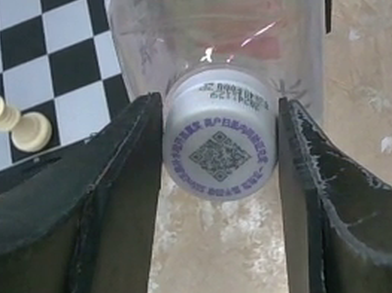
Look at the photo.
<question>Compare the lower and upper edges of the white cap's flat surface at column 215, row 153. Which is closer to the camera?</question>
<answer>Upper.</answer>
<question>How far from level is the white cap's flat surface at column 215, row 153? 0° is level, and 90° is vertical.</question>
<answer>50°.</answer>
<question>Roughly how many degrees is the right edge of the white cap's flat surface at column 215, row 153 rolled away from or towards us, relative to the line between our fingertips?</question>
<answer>Towards by 3°.</answer>
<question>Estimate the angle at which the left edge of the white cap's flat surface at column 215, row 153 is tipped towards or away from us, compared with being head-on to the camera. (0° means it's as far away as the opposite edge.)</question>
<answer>Away by 7°.</answer>
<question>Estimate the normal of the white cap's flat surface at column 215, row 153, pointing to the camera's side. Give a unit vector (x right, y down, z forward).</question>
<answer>x=-0.13, y=0.55, z=-0.83</answer>
